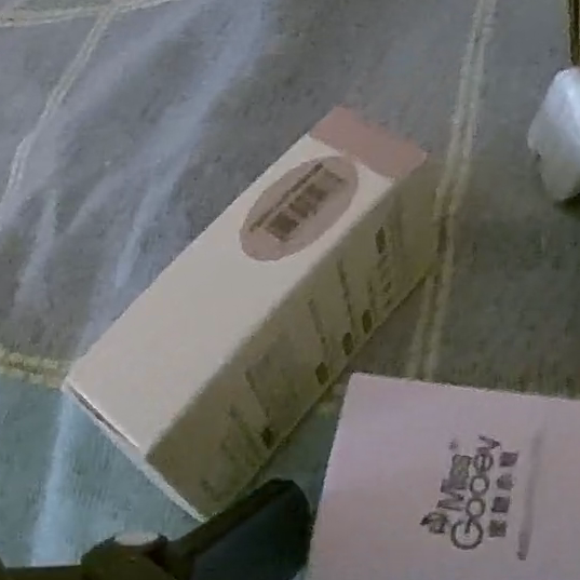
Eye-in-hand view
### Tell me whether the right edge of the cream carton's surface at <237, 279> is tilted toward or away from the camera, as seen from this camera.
toward

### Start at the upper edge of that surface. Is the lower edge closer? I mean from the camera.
yes

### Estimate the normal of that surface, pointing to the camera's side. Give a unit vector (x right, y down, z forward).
x=-0.23, y=-0.55, z=-0.81

